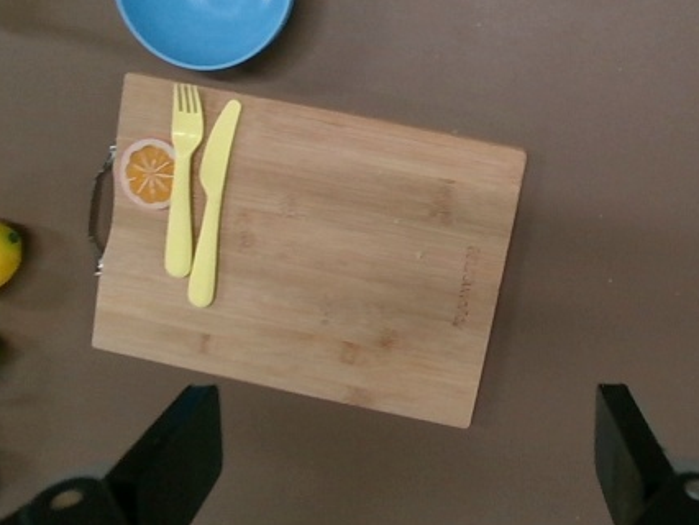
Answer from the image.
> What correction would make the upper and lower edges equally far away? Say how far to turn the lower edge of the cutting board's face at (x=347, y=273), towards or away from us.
Turn it towards us by 17°
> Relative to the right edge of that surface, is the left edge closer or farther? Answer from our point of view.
Farther
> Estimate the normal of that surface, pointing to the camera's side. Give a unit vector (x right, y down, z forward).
[-0.21, 0.27, -0.94]
